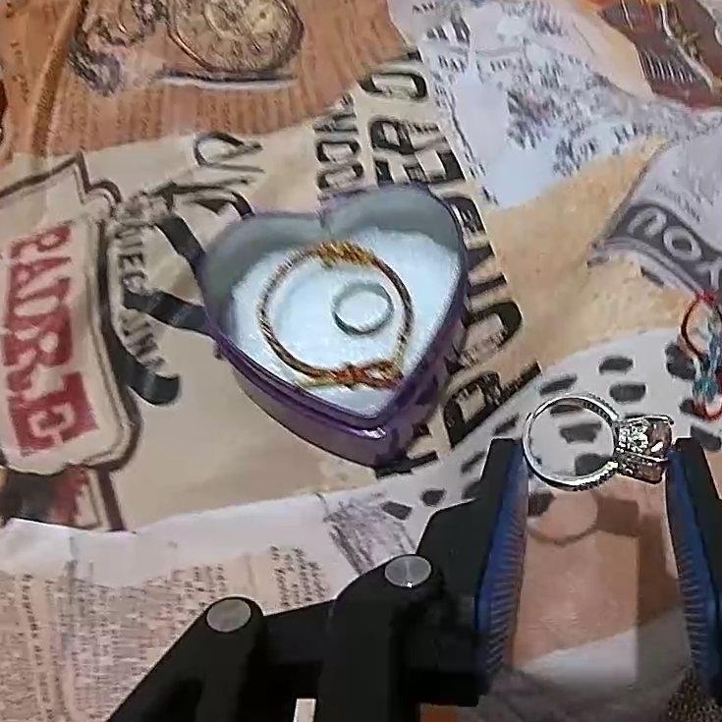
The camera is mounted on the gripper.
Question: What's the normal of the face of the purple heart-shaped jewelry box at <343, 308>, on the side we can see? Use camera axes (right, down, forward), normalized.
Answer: [-0.10, -0.55, -0.83]

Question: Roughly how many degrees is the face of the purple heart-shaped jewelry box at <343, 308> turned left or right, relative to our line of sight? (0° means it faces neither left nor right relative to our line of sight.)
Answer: 8° left

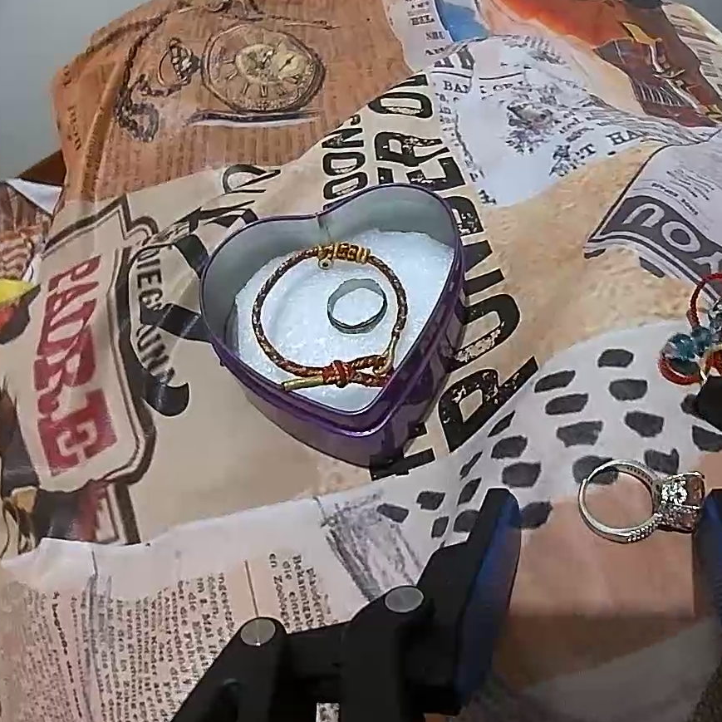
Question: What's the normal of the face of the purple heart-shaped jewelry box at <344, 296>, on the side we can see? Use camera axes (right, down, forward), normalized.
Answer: [-0.16, -0.55, -0.82]

